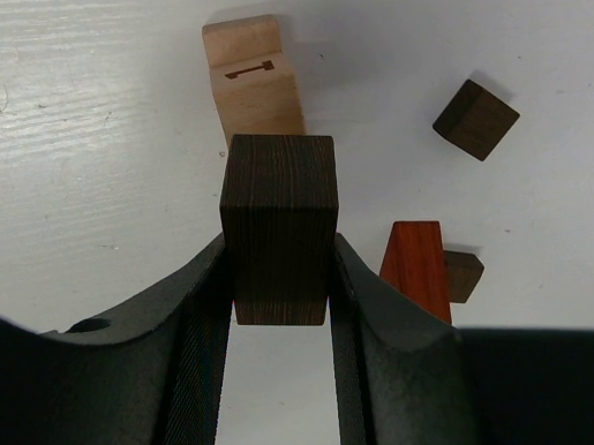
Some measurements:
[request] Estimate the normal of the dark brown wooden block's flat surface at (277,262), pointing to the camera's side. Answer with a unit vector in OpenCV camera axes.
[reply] (-0.01, 0.77, -0.64)
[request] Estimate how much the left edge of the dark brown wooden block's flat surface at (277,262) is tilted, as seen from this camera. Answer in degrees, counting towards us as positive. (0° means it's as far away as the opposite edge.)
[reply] -4
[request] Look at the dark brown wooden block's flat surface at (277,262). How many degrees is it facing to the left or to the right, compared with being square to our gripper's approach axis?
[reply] 0°
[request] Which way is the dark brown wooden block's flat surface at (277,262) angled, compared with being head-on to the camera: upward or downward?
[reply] down
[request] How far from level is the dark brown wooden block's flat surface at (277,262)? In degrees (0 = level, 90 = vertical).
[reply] 19°
